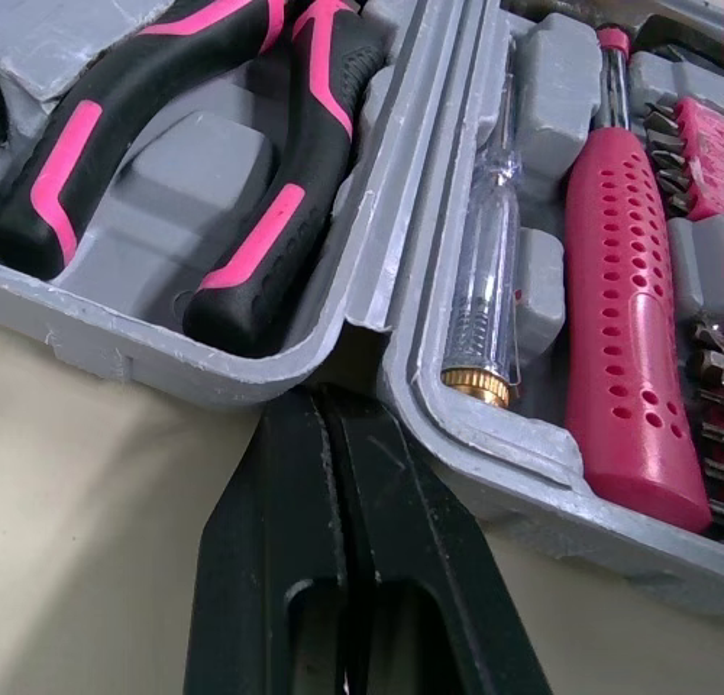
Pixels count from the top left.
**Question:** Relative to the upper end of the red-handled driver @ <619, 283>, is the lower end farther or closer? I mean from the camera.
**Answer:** Closer.

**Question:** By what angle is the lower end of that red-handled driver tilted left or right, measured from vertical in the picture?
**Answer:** 4 degrees right.

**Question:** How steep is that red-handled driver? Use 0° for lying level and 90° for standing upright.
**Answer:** 7 degrees.

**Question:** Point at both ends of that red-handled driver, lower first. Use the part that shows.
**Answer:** <634, 526> and <603, 29>

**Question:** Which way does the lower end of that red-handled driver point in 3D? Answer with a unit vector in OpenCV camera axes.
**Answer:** x=-0.21, y=0.77, z=-0.60

